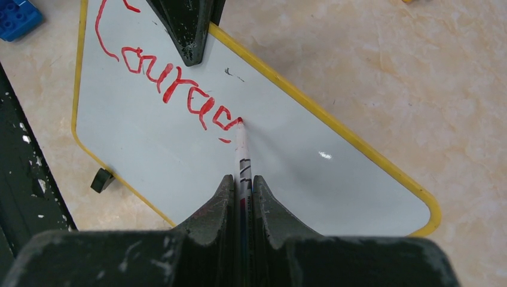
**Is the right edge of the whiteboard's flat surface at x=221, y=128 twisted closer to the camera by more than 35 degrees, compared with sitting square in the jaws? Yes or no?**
No.

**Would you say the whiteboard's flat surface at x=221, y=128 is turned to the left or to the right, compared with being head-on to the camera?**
To the left.

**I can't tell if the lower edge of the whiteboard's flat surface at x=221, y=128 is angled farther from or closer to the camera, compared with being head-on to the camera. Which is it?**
Farther from the camera.

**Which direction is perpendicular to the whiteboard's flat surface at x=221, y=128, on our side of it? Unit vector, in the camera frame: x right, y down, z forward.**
(-0.42, 0.44, -0.80)

